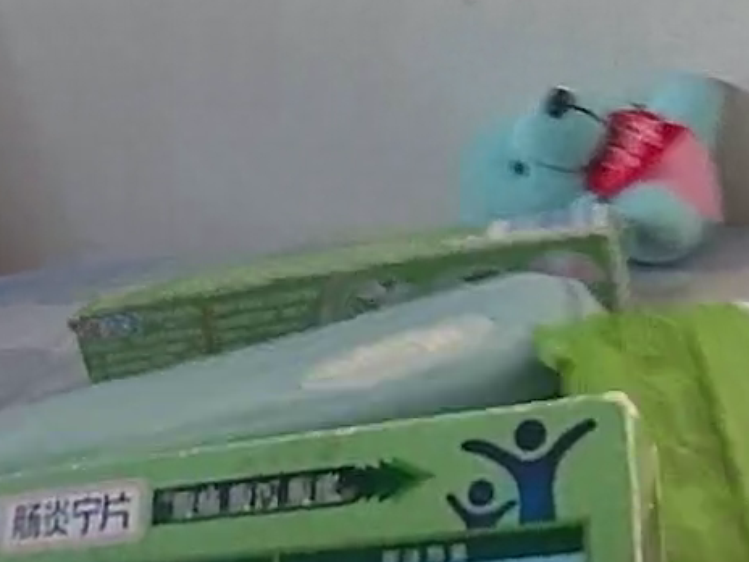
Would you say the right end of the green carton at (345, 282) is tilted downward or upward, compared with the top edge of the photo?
Up
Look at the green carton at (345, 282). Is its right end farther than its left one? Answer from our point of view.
Nope
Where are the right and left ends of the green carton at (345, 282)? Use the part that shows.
(617, 224) and (75, 348)
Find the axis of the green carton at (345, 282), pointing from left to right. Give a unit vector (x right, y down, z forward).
[0.93, -0.21, -0.29]
